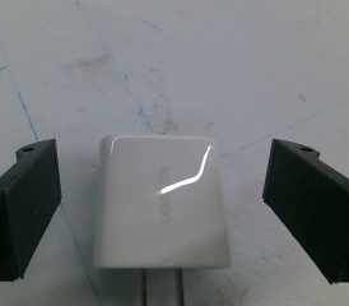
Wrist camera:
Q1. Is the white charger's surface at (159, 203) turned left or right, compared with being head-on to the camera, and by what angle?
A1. Right by 10°

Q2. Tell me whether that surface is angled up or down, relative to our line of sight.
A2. Up

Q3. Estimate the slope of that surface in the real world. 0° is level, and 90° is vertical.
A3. 2°

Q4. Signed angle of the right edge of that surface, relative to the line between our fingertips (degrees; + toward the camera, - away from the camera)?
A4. -5

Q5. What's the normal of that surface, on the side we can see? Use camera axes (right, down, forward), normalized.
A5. x=0.21, y=-0.44, z=-0.87

